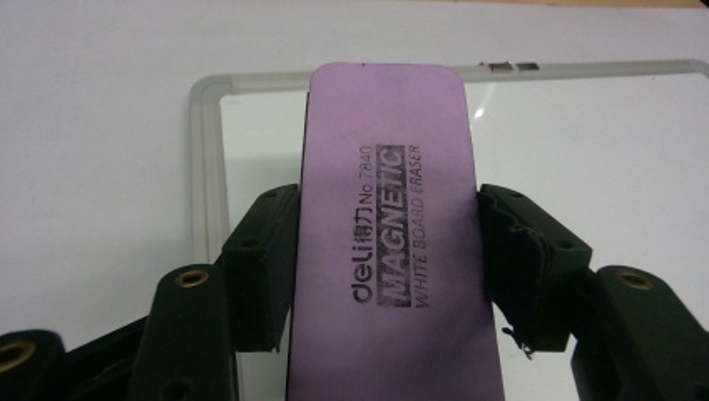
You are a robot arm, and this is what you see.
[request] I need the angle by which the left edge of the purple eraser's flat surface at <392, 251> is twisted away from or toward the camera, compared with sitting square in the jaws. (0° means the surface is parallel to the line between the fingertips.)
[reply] Toward the camera by 1 degree.
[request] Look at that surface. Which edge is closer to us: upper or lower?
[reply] The lower edge.
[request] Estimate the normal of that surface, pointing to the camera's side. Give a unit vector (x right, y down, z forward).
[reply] x=0.02, y=-0.41, z=-0.91
